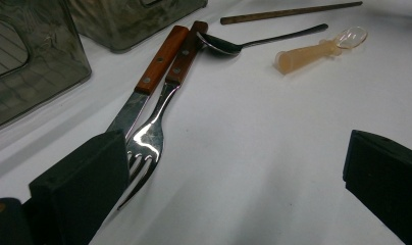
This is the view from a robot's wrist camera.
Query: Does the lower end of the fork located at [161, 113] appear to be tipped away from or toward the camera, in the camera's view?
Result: Toward the camera
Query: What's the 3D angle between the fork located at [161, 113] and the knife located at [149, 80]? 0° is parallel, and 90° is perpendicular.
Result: 4 degrees
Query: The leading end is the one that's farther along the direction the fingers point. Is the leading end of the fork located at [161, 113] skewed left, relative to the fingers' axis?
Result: No
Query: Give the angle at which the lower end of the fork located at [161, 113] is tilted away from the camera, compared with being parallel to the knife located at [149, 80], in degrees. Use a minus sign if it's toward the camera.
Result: -1
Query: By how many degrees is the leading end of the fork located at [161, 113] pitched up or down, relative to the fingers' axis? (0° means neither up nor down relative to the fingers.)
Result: 37 degrees up
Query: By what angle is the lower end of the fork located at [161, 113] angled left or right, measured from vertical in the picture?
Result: 23 degrees left
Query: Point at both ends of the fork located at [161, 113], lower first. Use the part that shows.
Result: [120, 210] and [200, 20]
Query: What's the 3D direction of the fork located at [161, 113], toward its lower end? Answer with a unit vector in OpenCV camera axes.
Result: x=-0.21, y=0.80, z=-0.56
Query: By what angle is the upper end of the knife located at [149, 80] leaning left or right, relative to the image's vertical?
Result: 32 degrees right
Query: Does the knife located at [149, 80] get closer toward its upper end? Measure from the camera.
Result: No
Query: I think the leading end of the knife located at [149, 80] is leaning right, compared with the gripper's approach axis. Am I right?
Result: Yes
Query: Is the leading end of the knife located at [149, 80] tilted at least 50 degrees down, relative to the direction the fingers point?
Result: No
